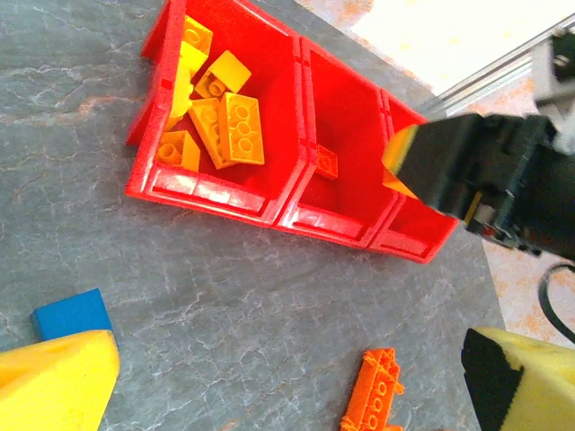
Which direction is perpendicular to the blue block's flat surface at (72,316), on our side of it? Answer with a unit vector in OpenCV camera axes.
(0.62, -0.31, -0.72)

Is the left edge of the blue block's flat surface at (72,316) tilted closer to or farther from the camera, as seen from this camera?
closer

